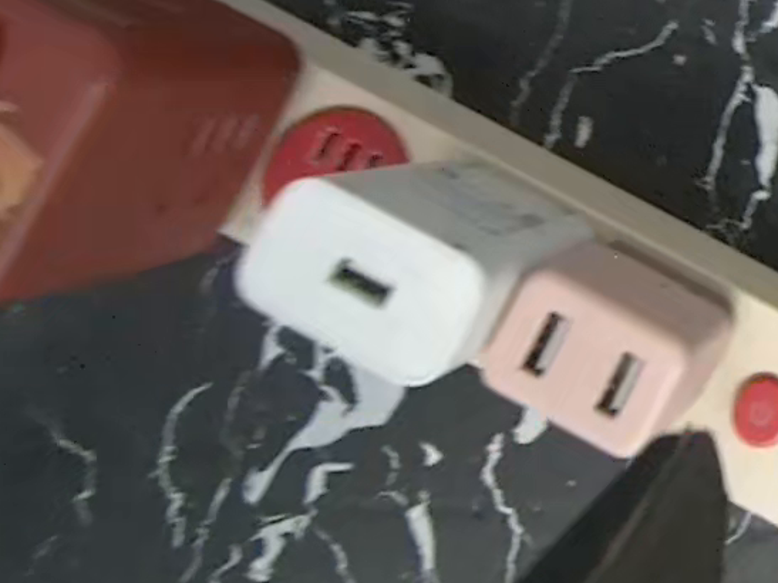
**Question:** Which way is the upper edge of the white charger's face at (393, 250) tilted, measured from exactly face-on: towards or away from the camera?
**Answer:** towards the camera

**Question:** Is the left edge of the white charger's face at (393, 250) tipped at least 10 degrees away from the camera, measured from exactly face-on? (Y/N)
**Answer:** Y

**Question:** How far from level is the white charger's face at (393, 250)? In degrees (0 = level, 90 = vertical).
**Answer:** 1 degree

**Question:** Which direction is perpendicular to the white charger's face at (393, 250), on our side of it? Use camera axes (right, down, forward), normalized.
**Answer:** [-0.50, 0.17, -0.85]

